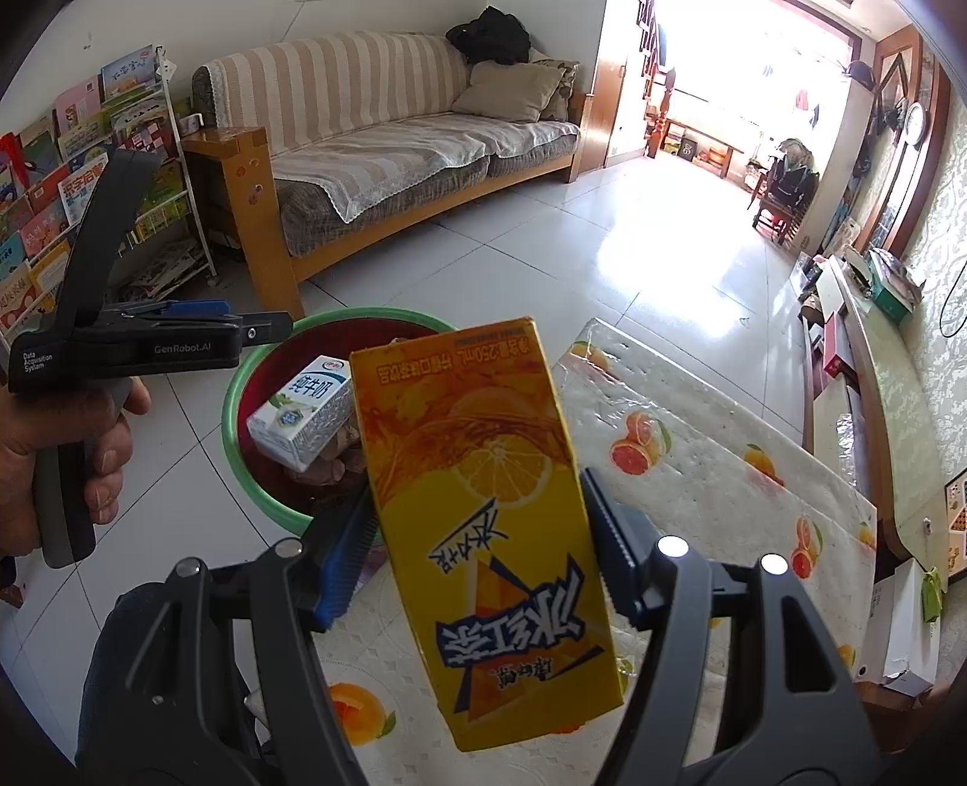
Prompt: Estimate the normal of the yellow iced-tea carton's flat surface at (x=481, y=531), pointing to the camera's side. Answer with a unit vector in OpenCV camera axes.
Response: (0.02, -0.27, -0.96)

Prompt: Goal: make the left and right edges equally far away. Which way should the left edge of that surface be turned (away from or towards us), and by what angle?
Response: Turn it away from us by 1°.

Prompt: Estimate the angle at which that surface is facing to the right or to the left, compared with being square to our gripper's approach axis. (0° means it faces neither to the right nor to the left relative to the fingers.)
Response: Right by 1°.

